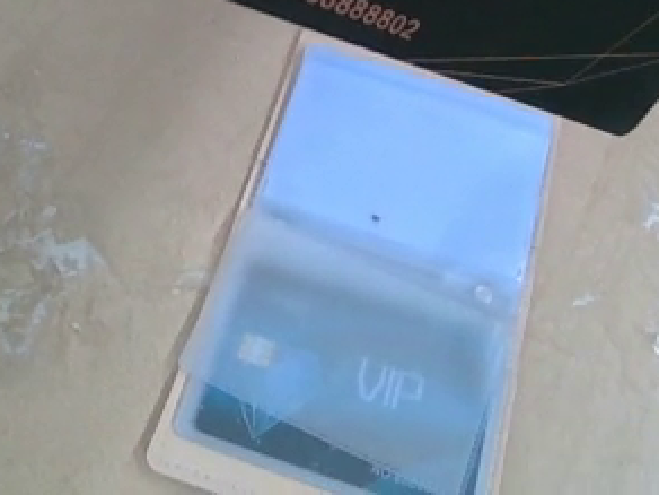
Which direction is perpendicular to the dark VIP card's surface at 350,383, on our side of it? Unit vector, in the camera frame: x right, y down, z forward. (0.04, -0.25, -0.97)
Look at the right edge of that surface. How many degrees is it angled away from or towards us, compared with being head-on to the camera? 3° away
